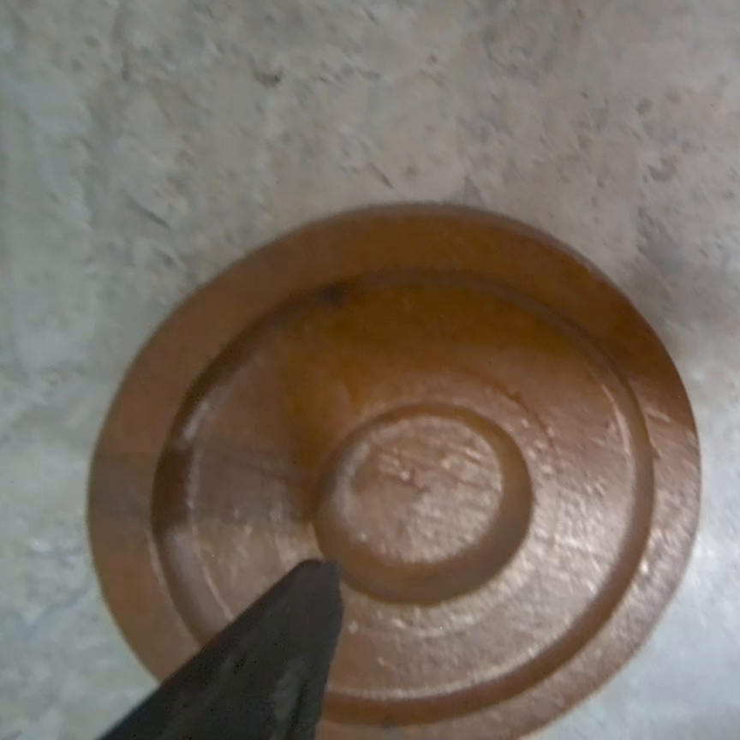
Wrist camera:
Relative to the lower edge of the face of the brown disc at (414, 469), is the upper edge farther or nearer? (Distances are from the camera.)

Nearer

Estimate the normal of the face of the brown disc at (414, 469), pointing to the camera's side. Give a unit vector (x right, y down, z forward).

x=-0.17, y=0.40, z=-0.90

